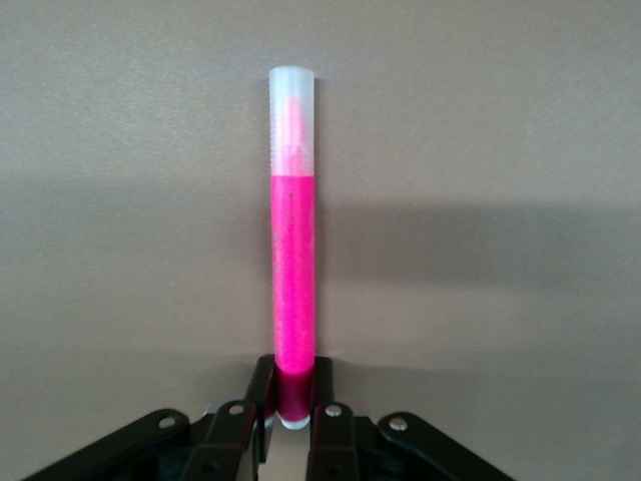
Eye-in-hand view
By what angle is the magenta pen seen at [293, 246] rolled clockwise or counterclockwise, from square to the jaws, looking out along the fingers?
0°
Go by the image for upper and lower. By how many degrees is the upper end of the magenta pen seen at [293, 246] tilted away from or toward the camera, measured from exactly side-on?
11° toward the camera
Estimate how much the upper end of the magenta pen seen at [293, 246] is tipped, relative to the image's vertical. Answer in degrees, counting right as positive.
-1
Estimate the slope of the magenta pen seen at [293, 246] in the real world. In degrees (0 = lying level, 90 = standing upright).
3°
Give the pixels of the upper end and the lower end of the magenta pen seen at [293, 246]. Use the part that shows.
[290, 66] and [297, 428]
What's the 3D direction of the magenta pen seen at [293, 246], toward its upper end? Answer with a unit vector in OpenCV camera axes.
[-0.01, -0.99, -0.14]
